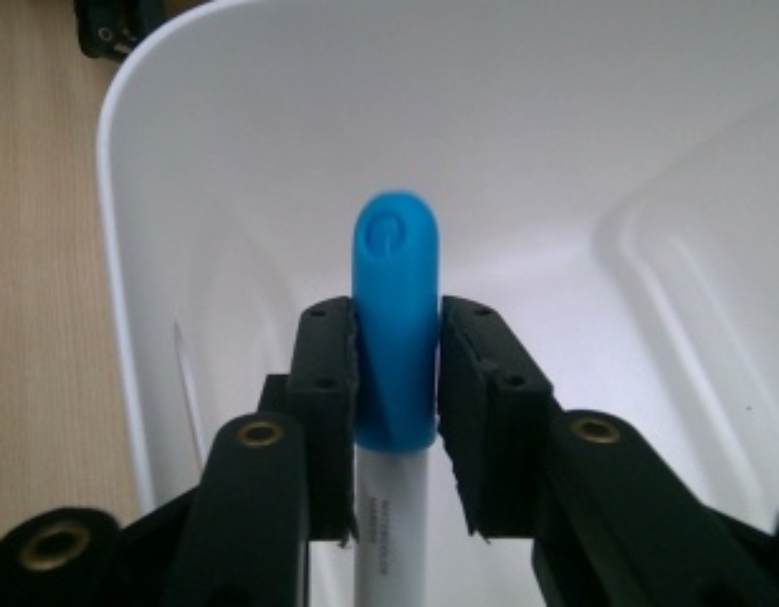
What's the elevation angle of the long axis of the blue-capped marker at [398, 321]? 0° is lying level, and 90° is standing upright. 18 degrees.
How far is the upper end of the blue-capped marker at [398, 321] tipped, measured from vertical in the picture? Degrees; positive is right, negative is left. 1
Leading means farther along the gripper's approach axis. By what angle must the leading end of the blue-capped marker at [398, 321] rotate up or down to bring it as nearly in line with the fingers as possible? Turn it down by 69 degrees.
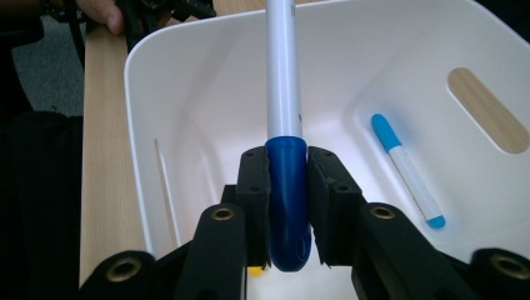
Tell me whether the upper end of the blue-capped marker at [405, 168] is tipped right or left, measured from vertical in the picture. Left.
